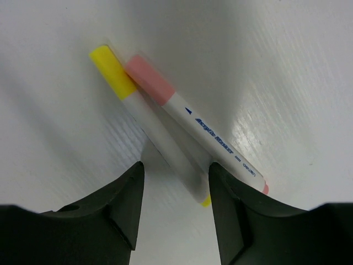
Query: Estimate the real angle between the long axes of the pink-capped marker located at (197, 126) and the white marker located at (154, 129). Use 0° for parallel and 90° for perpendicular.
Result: 12°
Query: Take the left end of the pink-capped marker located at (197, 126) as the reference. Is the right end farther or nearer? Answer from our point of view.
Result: farther
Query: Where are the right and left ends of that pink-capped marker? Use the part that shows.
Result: (267, 193) and (128, 61)
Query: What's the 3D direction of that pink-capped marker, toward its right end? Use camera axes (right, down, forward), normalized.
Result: [0.72, 0.66, 0.22]
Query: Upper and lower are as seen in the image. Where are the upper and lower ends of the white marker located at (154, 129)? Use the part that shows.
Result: (95, 49) and (210, 203)
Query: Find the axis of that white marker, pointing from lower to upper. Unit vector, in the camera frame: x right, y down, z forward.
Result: [-0.56, -0.78, -0.28]
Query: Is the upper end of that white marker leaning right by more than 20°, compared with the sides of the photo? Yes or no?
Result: no
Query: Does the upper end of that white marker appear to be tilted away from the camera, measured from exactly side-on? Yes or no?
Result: no
